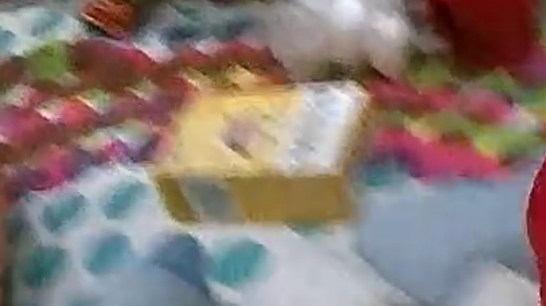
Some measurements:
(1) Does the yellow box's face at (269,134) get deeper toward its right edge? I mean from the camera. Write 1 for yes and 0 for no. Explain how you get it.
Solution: Normal (right, down, forward): (-0.32, -0.72, -0.61)
Result: 0
